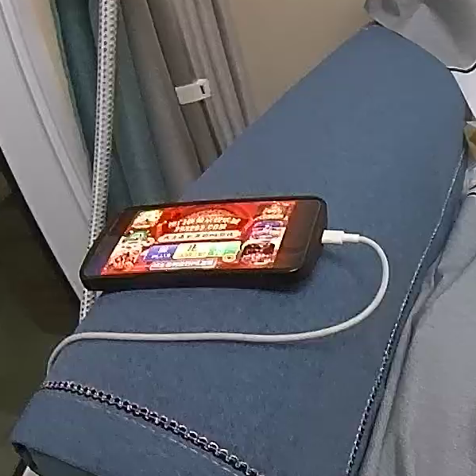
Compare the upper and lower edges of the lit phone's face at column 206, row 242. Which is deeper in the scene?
upper
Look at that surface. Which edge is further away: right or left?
left
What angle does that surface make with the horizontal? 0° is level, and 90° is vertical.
6 degrees
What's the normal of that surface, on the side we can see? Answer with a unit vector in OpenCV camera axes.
[-0.22, -0.78, -0.59]
